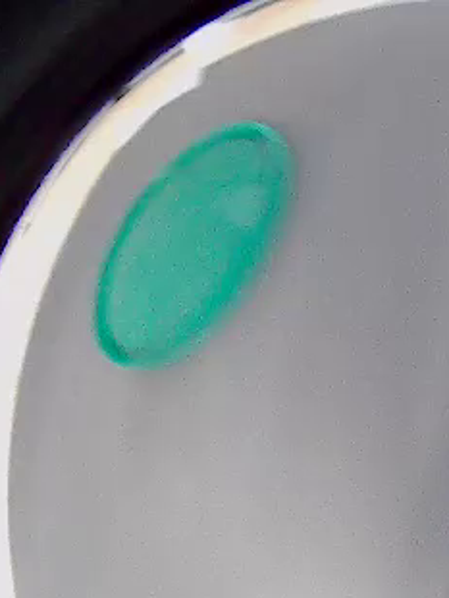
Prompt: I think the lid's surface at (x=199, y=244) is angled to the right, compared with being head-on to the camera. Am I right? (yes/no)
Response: no

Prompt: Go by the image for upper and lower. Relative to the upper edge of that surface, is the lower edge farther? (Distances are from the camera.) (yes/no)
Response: no

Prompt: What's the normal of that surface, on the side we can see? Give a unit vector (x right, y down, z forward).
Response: (-0.59, -0.30, -0.75)

